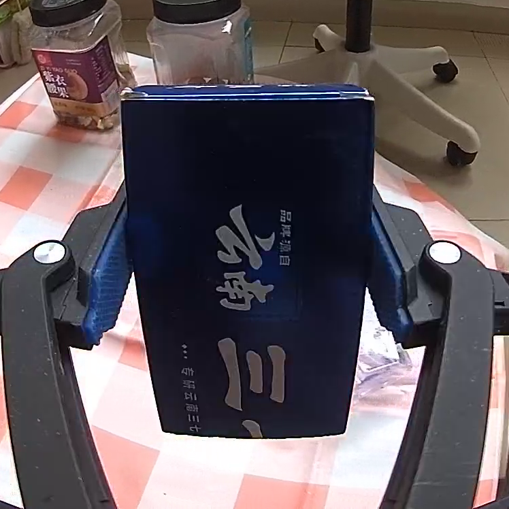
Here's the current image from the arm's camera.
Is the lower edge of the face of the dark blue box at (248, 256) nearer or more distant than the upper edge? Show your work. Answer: Normal (right, down, forward): (-0.03, 0.41, -0.91)
Result: more distant
